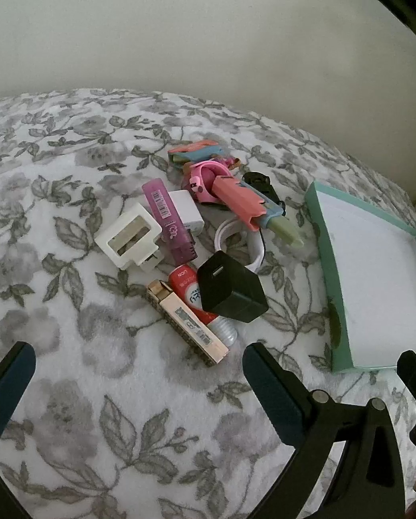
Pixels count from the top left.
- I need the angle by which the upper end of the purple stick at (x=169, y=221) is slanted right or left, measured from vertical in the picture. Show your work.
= Ends: upper (x=149, y=181); lower (x=189, y=262)
Result: 26 degrees left
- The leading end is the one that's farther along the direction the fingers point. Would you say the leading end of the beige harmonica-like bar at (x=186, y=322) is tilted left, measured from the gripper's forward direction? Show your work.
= Ends: upper (x=150, y=283); lower (x=221, y=360)
Axis, lower to upper (right, down, forward): x=-0.71, y=-0.65, z=0.27
Fingers: x=-0.29, y=-0.21, z=0.94
Result: yes
